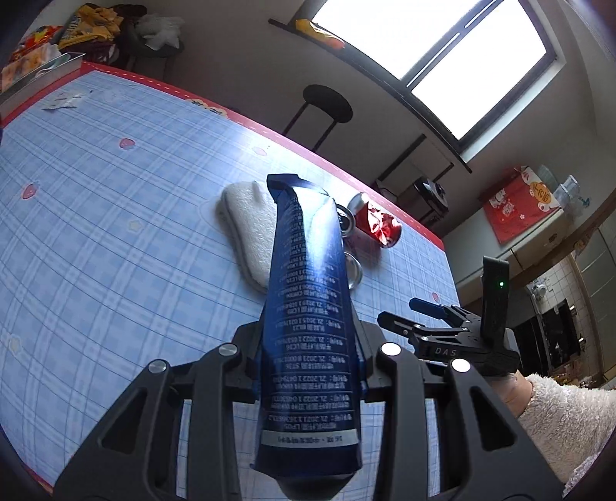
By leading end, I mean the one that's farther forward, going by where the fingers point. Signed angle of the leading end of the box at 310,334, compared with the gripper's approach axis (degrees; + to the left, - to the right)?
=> 1
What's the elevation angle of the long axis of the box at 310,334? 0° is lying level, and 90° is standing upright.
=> 5°.
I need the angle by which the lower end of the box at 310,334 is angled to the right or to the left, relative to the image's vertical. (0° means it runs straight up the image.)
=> 1° right.
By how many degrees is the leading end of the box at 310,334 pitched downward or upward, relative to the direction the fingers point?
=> 33° up.
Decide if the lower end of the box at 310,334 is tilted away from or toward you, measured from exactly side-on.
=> Toward.
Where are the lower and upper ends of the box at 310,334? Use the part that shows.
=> 314,490 and 306,172
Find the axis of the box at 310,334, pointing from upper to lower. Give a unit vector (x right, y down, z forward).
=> x=0.02, y=0.75, z=-0.66
